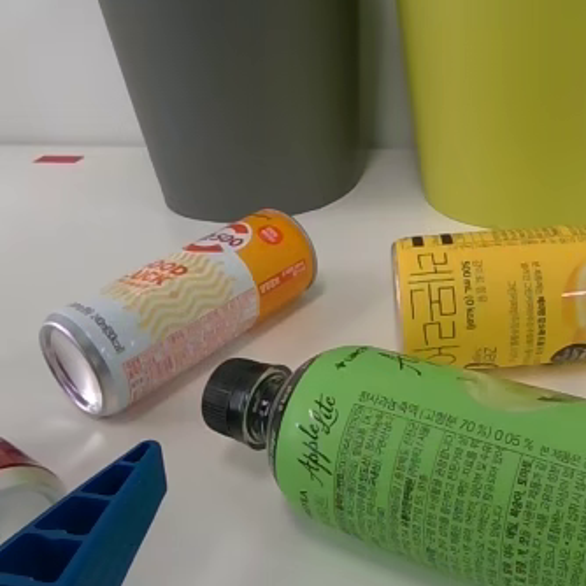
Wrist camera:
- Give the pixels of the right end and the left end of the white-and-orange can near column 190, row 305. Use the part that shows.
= column 307, row 236 and column 59, row 382
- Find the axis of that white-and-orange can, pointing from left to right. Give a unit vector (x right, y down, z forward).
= [0.67, -0.45, 0.59]
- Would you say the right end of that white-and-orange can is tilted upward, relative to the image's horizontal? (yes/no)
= yes
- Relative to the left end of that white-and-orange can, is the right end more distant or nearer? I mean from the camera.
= more distant
